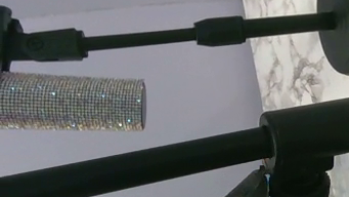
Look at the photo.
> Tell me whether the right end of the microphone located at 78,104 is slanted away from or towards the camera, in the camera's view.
Towards.
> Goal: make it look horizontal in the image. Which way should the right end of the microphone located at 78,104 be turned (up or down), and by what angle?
Turn it 2° up.
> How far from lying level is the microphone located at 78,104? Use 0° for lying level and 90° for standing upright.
76°.
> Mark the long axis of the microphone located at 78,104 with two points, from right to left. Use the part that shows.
145,106 and 0,101
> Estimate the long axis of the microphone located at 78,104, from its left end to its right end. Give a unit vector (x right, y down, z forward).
[1.00, 0.04, -0.08]
